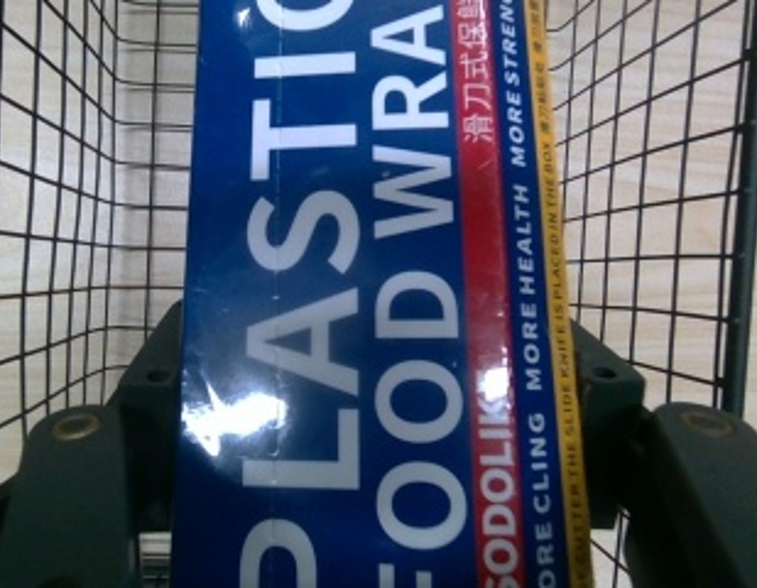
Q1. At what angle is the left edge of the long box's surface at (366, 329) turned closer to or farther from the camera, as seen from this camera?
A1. 2 deg closer

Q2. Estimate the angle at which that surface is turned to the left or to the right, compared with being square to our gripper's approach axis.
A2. 5 deg left

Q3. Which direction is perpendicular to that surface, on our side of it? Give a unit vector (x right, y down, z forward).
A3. [0.05, -0.15, -0.99]

